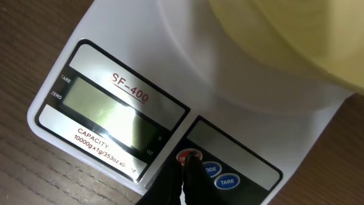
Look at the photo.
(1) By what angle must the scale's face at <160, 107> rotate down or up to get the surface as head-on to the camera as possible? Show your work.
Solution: Normal (right, down, forward): x=0.05, y=0.18, z=-0.98
Result: Turn it up by 12°
